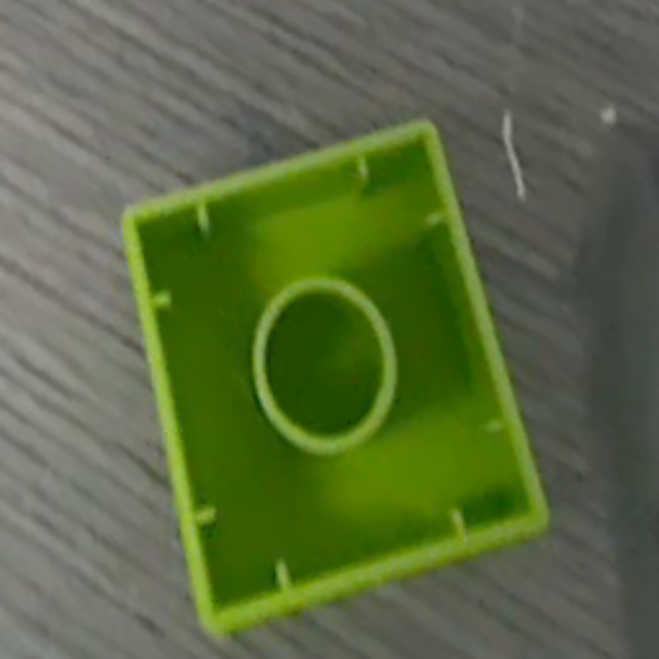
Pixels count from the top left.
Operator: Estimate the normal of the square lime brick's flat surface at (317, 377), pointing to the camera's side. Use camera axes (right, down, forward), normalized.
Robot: [-0.04, -0.08, -1.00]
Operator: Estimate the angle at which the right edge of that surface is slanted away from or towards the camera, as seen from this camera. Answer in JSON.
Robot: {"direction": "towards", "degrees": 2}
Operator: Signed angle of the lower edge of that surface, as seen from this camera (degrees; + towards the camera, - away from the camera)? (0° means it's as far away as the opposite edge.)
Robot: 4
